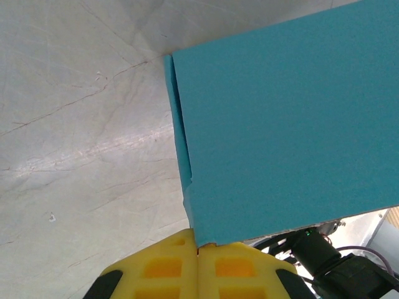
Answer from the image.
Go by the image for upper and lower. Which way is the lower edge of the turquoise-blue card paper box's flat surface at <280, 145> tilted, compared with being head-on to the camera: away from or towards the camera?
towards the camera
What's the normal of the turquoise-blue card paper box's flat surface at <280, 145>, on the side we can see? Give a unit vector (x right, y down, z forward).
x=-0.23, y=-0.53, z=-0.81
